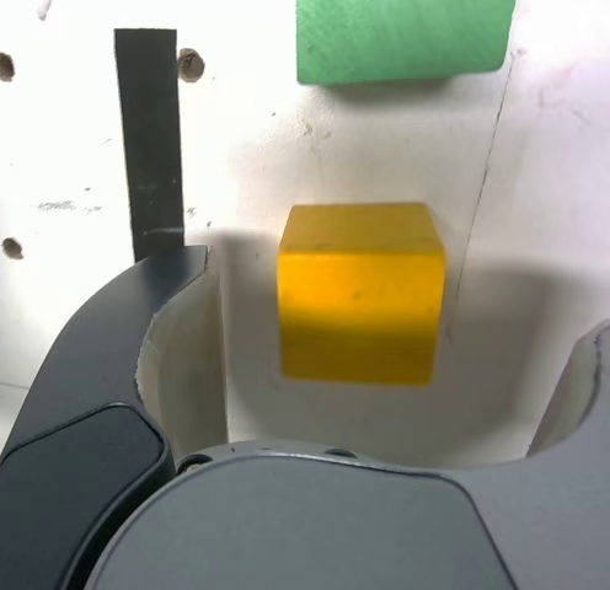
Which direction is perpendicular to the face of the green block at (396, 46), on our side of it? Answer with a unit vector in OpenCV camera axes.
x=-0.08, y=0.48, z=-0.87

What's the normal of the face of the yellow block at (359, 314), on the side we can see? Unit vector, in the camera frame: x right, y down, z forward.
x=-0.08, y=0.44, z=-0.90

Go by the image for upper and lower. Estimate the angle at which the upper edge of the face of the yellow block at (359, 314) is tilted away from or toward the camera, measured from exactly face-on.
Toward by 28 deg.

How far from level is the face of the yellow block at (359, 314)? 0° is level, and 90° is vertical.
2 deg.

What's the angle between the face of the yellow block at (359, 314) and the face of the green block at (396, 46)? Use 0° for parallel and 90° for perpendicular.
3 deg.

